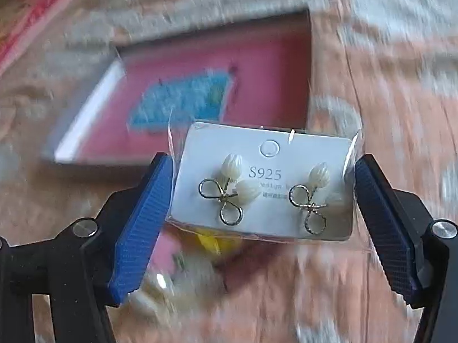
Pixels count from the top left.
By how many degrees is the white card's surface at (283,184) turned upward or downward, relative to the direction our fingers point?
39° up.
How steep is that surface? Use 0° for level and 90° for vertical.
27°.
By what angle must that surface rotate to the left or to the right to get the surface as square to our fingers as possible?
Turn it 8° right.
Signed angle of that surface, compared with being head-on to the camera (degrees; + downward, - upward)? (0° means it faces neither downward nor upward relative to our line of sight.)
-6
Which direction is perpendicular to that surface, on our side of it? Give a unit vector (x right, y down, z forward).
[-0.20, -0.14, -0.97]
